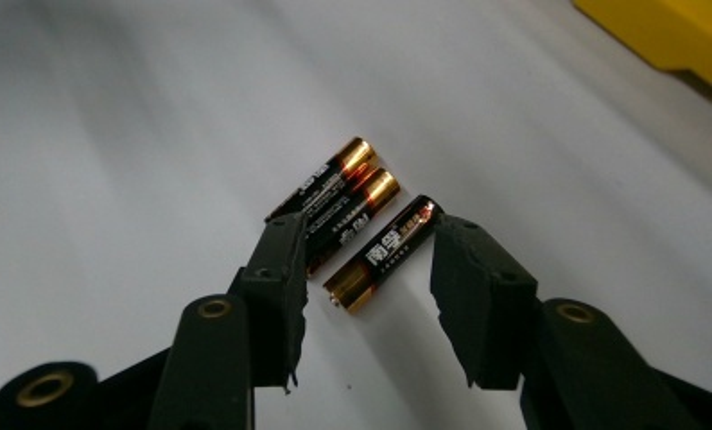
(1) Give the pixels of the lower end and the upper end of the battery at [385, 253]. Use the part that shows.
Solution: [334, 303] and [435, 202]
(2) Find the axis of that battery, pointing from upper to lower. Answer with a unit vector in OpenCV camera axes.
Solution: [-0.70, 0.68, -0.21]
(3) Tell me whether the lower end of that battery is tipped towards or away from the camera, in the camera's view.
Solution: towards
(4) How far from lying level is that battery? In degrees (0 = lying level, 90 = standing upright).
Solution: 1 degree
